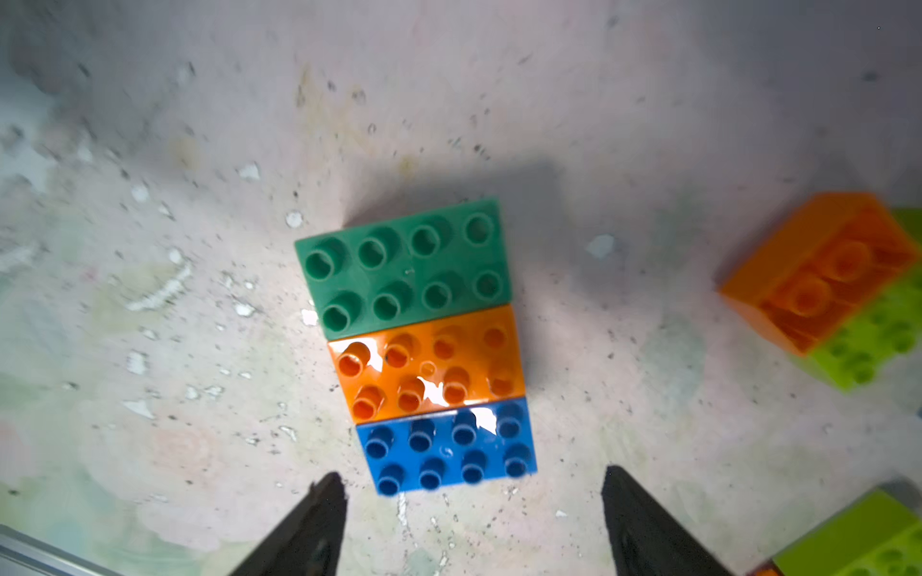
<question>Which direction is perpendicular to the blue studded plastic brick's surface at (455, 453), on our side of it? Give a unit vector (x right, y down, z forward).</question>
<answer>[-0.04, 0.26, -0.96]</answer>
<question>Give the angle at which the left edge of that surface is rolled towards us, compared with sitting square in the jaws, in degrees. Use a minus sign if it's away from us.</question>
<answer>-1</answer>
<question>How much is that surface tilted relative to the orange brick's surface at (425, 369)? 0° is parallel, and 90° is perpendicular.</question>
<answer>1°.</answer>
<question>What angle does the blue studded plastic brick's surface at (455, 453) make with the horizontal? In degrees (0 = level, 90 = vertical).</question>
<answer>1°.</answer>
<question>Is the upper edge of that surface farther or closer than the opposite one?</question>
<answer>Closer.</answer>
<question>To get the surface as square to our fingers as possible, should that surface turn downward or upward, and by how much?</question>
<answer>Turn it down by 10°.</answer>
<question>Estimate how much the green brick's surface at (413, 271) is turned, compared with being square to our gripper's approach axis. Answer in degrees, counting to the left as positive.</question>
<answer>2</answer>
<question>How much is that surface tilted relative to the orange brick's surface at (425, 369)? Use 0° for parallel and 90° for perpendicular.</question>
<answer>1°.</answer>
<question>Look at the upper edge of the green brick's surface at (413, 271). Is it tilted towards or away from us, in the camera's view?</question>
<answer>Towards.</answer>
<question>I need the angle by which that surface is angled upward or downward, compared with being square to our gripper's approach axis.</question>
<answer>Up by 10°.</answer>
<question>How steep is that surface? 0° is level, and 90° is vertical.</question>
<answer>1°.</answer>
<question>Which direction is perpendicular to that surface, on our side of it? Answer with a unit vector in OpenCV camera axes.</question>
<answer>[-0.05, 0.25, -0.97]</answer>
